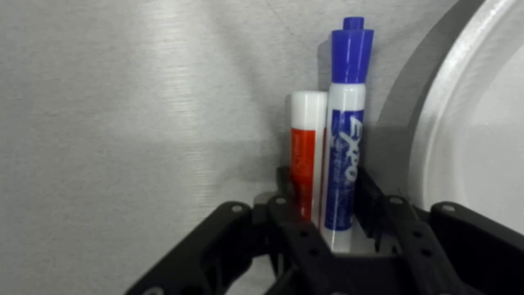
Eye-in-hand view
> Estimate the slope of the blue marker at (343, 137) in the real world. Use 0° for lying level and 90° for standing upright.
3 deg
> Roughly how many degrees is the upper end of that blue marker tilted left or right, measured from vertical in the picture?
5 deg right
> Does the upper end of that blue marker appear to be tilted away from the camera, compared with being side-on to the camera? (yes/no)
No
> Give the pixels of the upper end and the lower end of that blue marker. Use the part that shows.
(354, 17) and (332, 251)
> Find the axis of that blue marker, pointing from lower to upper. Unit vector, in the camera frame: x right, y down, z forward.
(0.02, -0.97, -0.25)
